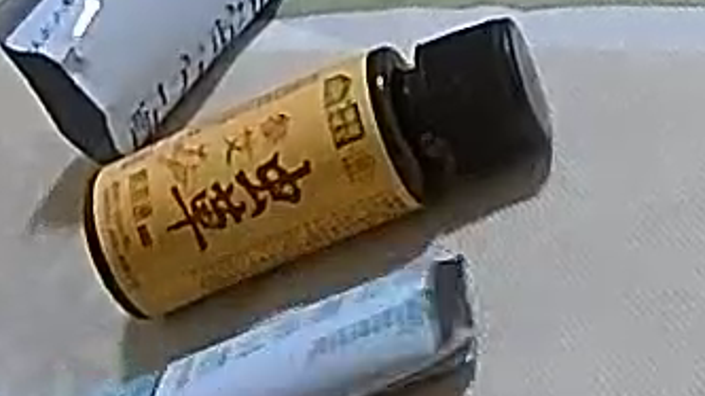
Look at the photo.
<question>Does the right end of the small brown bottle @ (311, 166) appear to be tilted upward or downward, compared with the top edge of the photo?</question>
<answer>up</answer>
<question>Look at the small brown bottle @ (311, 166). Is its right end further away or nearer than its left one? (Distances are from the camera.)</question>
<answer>nearer</answer>
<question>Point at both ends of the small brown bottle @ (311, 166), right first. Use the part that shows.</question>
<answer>(533, 68) and (96, 270)</answer>
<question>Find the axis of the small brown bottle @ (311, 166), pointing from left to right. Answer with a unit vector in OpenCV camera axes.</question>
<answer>[0.90, -0.38, -0.24]</answer>
